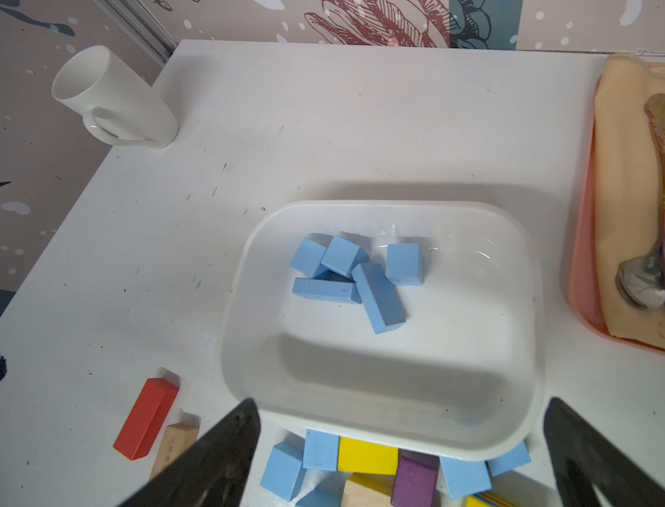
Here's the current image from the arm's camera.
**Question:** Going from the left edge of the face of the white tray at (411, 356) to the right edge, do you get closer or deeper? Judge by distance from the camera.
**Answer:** Closer.

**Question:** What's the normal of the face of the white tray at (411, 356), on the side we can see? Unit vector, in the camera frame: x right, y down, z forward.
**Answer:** (-0.41, -0.32, -0.85)

